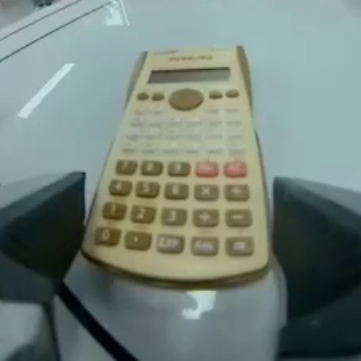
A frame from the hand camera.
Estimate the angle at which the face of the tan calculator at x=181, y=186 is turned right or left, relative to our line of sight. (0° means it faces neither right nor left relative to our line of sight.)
left by 6 deg

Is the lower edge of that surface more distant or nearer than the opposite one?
nearer

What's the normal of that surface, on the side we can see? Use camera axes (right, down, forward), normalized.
[-0.10, -0.44, -0.89]

